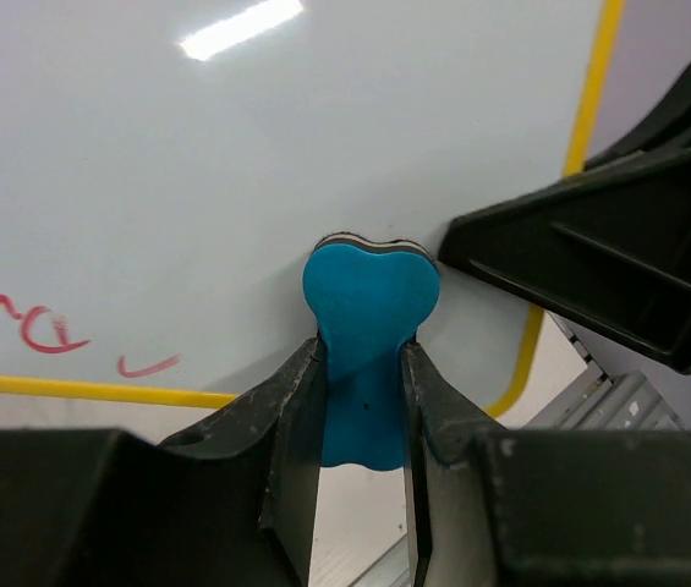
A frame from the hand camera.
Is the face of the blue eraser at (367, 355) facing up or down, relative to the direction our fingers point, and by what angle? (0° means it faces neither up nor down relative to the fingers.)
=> 31 deg up
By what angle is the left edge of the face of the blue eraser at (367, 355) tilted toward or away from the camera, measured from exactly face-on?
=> 0 deg
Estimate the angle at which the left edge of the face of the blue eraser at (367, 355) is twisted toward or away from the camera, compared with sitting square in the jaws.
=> 2 deg toward the camera
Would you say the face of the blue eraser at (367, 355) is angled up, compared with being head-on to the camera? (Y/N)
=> N
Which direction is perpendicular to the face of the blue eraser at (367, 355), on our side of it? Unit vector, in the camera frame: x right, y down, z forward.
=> (-0.05, 0.33, -0.94)
